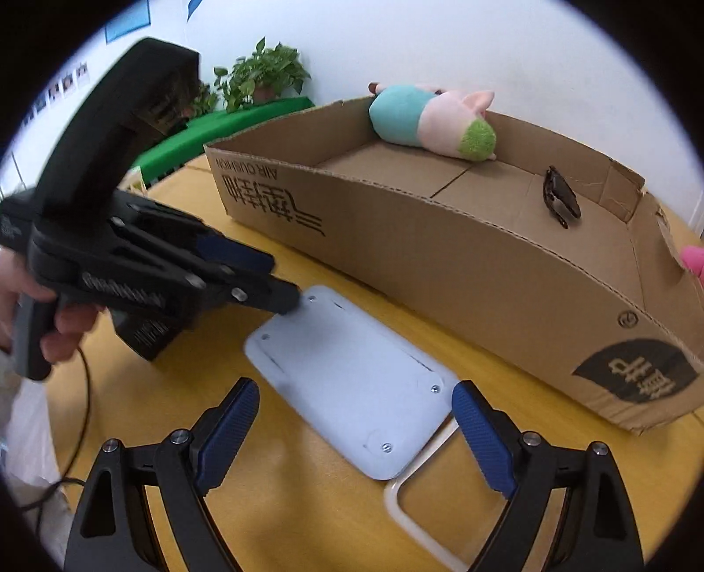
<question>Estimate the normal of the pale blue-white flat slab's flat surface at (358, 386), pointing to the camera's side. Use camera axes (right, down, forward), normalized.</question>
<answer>[-0.08, -0.63, -0.77]</answer>
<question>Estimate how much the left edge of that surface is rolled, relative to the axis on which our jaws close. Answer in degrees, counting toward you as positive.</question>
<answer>-5</answer>
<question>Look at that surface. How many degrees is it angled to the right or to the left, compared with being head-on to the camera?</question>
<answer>Left by 4°</answer>
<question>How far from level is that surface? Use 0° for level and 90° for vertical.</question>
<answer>3°</answer>
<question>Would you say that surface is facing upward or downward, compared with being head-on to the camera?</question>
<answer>Up</answer>
